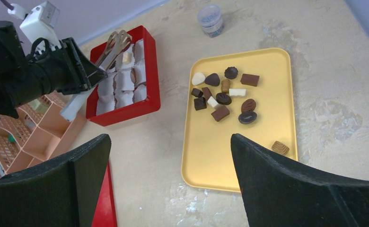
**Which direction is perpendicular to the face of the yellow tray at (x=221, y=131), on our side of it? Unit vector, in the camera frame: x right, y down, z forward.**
(-0.38, -0.33, -0.87)

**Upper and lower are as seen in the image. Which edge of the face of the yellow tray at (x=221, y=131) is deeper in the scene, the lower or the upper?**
The upper edge.

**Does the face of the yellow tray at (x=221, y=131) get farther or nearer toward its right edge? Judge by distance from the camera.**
Nearer.

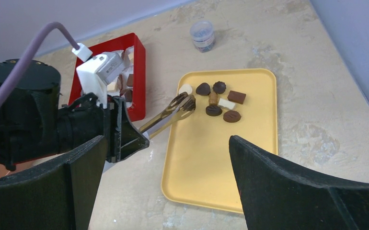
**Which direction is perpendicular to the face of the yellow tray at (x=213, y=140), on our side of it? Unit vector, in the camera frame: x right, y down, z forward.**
(-0.27, -0.41, -0.87)

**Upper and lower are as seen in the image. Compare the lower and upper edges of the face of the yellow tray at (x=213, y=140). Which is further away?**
The upper edge.

